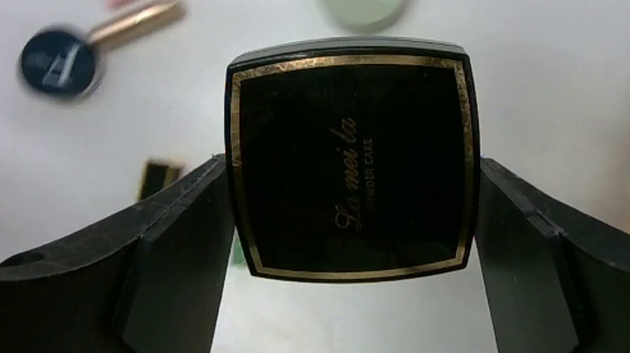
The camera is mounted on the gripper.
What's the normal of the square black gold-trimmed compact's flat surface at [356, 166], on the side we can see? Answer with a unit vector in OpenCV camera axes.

x=-0.07, y=0.35, z=-0.93

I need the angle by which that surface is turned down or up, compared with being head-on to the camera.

20° down

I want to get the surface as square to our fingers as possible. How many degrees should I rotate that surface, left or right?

turn it 1° left

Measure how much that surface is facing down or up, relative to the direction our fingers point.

37° up

